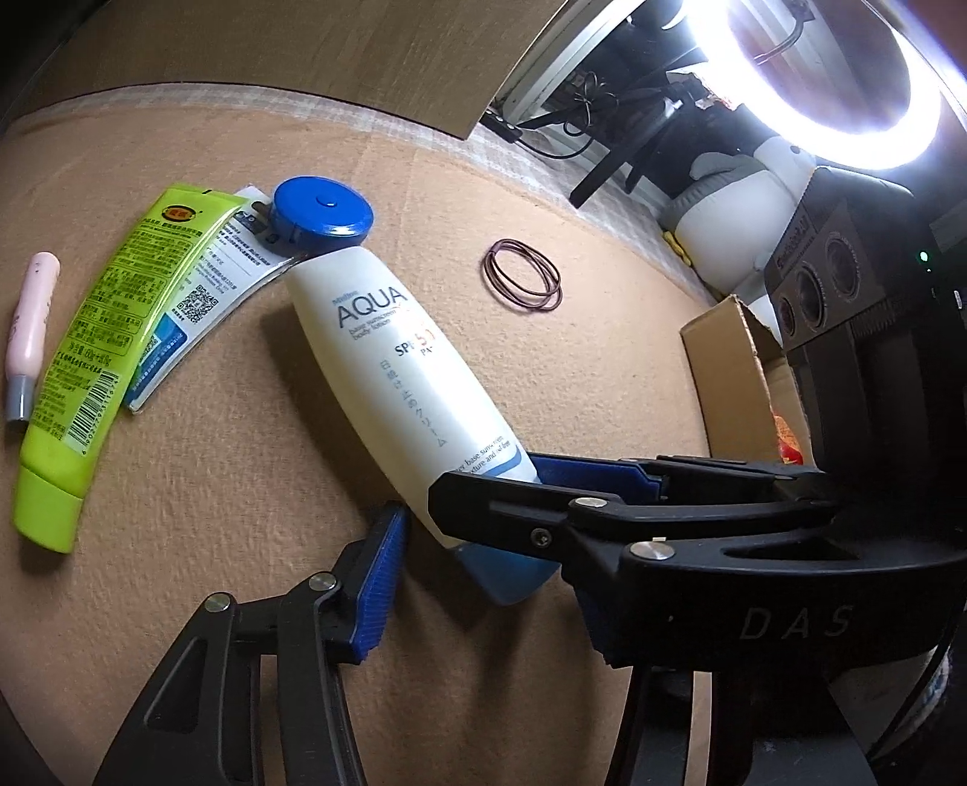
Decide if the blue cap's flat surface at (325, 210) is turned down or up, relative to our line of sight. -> Up.
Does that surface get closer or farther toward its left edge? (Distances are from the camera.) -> Closer.
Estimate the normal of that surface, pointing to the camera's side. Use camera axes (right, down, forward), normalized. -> x=0.59, y=-0.41, z=-0.69
